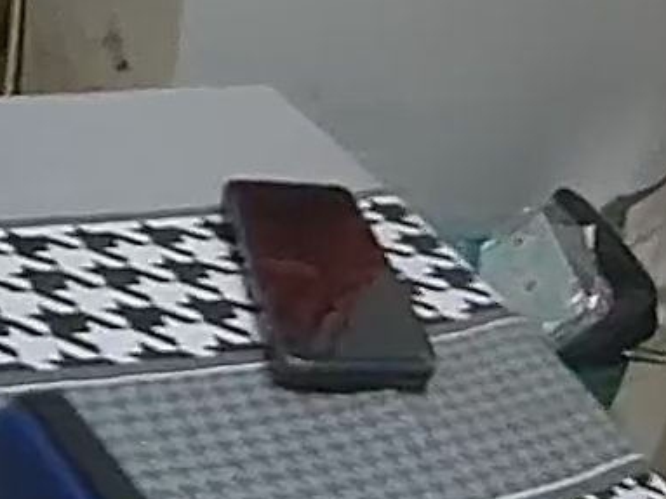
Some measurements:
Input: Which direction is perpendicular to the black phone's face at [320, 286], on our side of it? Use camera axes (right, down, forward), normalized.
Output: x=0.21, y=-0.87, z=-0.46
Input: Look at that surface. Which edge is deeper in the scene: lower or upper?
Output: Upper
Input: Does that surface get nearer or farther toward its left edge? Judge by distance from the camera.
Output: Nearer
